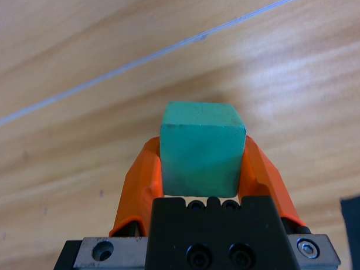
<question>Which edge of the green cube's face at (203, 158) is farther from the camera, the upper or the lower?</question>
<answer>lower</answer>
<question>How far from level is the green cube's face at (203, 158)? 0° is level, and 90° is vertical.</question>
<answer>6 deg</answer>
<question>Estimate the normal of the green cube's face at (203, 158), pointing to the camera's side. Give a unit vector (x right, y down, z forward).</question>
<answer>(-0.04, 0.39, -0.92)</answer>
